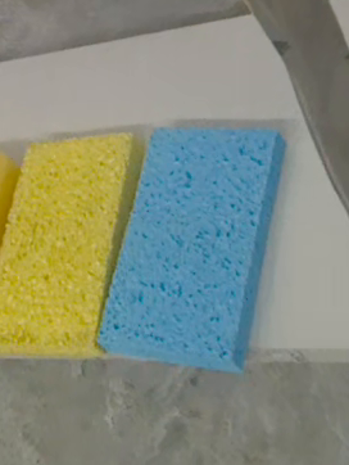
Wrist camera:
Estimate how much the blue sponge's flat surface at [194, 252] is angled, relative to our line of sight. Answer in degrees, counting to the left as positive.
25
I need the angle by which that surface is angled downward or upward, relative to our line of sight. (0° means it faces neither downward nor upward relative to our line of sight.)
27 degrees up
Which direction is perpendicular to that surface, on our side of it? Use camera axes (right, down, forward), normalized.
[-0.40, -0.43, -0.81]
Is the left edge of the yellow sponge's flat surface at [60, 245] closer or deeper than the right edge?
deeper
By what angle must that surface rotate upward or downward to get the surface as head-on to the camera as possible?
turn it 29 degrees down
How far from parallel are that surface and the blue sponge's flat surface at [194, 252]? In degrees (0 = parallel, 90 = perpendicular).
1 degree
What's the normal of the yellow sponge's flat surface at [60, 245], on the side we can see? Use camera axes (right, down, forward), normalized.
[-0.39, -0.43, -0.81]
